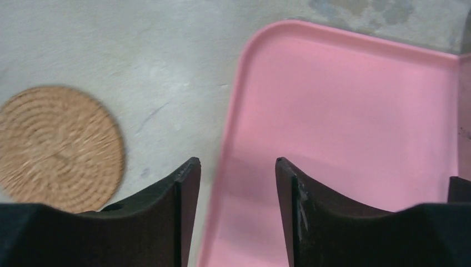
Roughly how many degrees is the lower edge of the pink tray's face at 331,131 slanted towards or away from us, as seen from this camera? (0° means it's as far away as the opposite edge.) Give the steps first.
Normal (right, down, forward): x=-0.04, y=0.13, z=-0.99
Result: Away by 7°.
